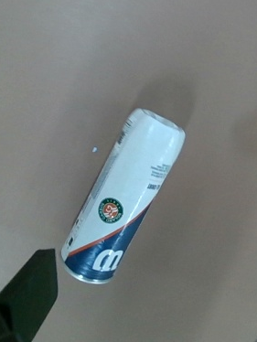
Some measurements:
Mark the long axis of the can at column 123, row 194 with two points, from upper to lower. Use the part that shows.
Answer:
column 164, row 118 and column 78, row 279
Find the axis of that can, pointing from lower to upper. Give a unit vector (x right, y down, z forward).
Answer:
[0.45, -0.86, -0.25]
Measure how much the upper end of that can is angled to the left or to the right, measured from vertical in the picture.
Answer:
28° right
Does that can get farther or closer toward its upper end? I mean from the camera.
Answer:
closer
